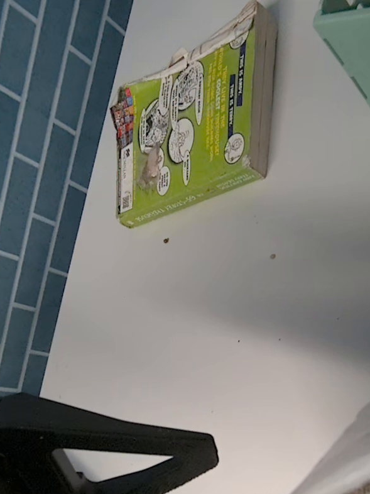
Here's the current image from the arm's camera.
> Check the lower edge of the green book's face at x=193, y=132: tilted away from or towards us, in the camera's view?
Towards.
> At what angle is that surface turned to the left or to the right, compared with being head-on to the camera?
48° left.
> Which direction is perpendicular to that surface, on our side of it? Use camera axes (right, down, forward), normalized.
x=-0.71, y=-0.21, z=-0.67
